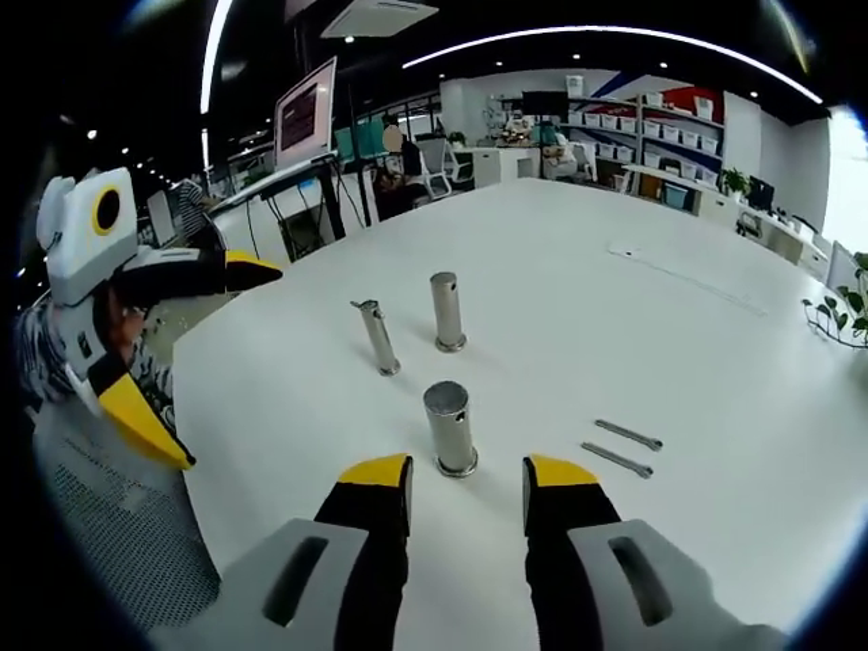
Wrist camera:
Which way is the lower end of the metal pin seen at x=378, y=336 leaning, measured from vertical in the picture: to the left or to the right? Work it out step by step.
Ends: lower x=391, y=375; upper x=366, y=296
Result: right
